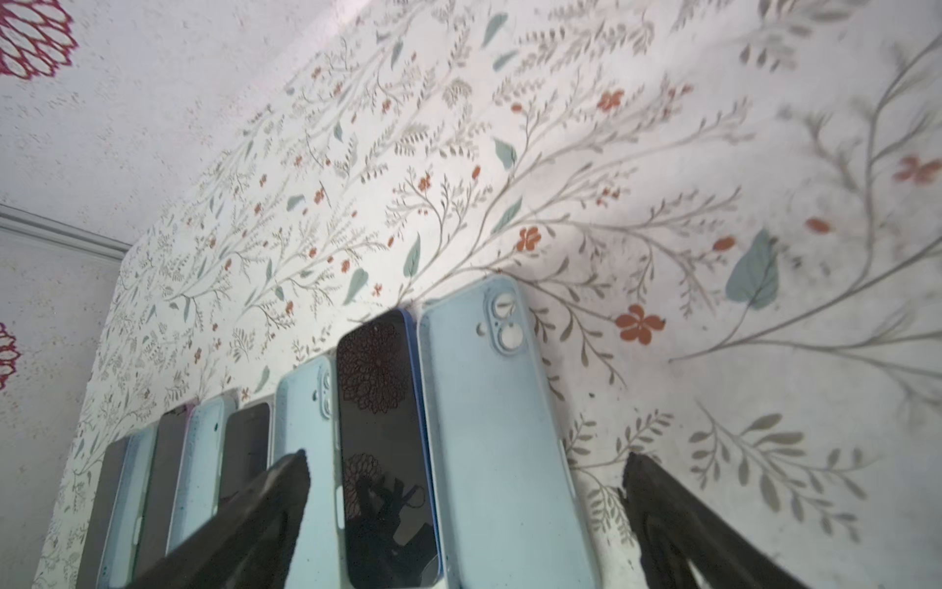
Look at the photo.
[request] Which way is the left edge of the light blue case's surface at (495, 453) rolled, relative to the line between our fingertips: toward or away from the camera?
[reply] Away.
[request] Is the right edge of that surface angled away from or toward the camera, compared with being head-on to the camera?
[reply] Toward.
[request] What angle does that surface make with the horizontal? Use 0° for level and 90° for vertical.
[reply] 1 deg.
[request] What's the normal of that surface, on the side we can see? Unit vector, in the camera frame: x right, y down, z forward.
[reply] (-0.52, -0.26, -0.82)
